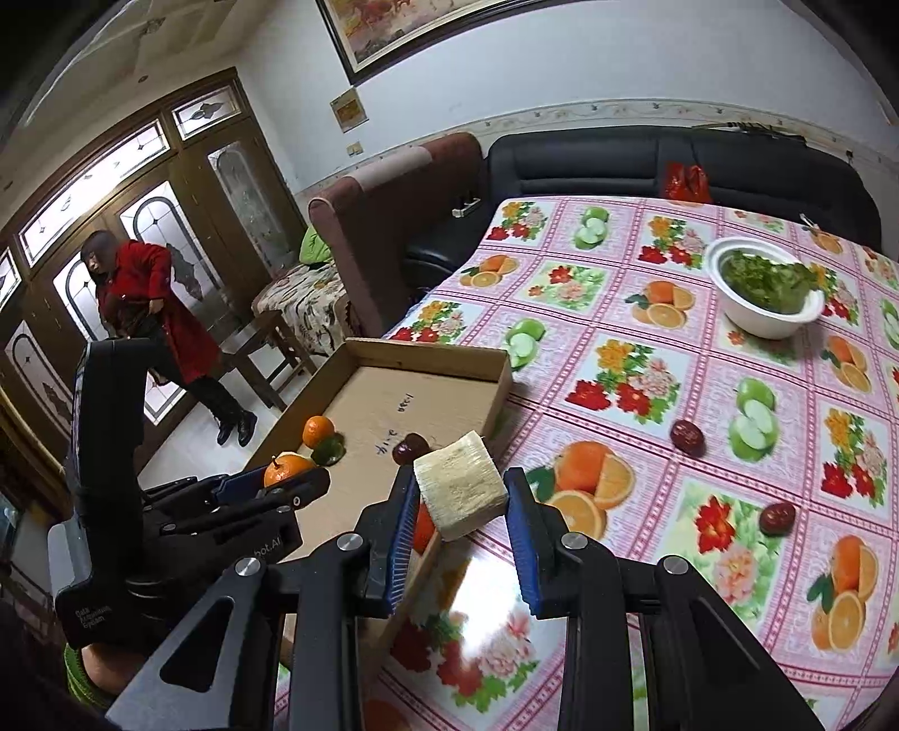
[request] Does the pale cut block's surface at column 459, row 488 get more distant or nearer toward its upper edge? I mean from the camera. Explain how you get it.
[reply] Normal (right, down, forward): (-0.20, -0.51, -0.83)
Result: more distant
